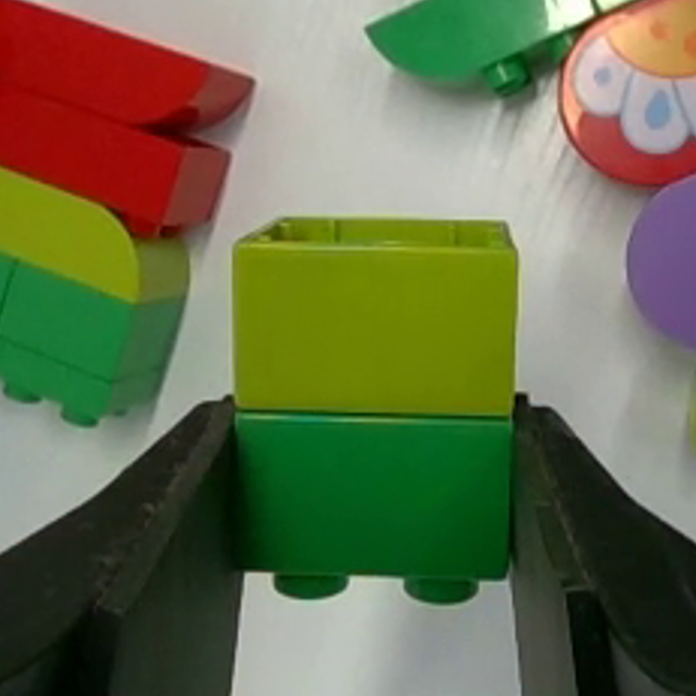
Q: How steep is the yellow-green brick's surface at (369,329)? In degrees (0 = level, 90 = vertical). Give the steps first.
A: Normal (right, down, forward): x=-0.10, y=0.23, z=-0.97
Up: x=-0.24, y=0.11, z=-0.96
Result: 11 degrees
